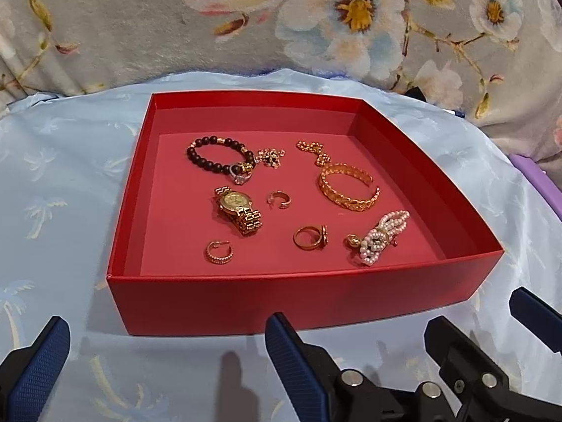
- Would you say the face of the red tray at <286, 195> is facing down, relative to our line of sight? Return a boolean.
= false
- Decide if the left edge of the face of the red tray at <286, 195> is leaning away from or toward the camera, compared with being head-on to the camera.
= toward the camera
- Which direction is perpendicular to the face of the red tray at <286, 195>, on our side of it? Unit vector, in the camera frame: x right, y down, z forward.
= x=0.17, y=-0.77, z=-0.62
